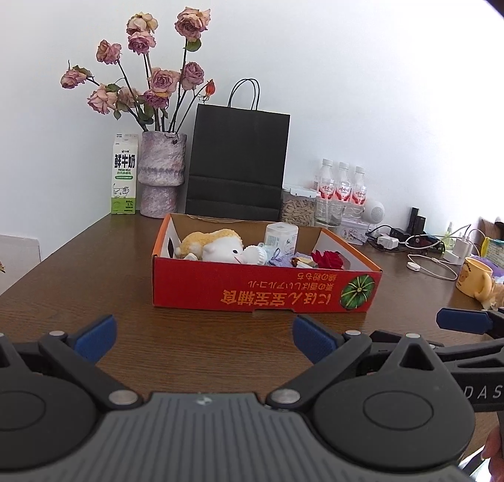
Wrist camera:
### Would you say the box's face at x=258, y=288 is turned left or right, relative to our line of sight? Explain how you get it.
Normal (right, down, forward): [0.19, 0.38, -0.91]
Result: Right

